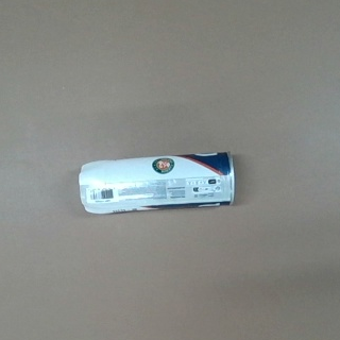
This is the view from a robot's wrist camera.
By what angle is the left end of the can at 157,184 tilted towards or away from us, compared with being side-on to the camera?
away by 4°
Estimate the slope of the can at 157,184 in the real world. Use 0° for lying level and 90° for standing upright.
1°
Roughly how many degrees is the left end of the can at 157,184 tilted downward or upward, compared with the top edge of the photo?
down by 3°
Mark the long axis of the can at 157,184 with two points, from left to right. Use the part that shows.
80,188 and 234,179
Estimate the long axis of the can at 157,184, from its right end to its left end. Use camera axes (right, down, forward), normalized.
[-1.00, 0.06, 0.03]
